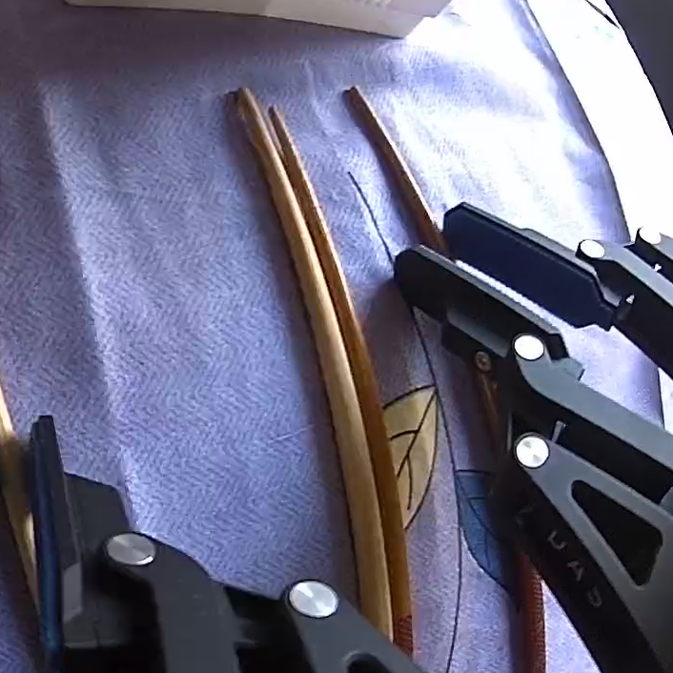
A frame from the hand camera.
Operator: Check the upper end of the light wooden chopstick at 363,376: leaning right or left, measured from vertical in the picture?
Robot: Left.
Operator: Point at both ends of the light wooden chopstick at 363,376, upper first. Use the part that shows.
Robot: 269,107 and 404,656
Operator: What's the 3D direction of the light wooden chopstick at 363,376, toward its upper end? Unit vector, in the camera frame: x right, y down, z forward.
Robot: x=-0.29, y=-0.96, z=0.02
